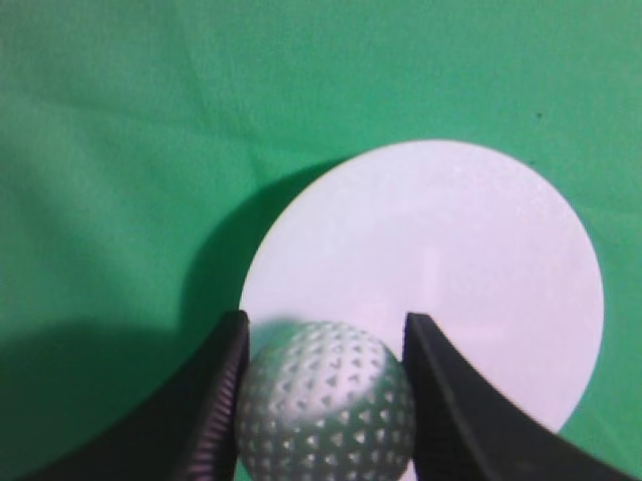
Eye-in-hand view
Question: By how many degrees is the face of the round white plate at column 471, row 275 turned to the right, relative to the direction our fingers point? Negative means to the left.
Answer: 0

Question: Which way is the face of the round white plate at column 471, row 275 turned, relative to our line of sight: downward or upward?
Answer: down

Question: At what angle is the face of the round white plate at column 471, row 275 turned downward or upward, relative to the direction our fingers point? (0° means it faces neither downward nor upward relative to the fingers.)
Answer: 13 degrees up

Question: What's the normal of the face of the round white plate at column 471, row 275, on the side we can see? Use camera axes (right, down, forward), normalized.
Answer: x=-0.01, y=0.17, z=-0.99

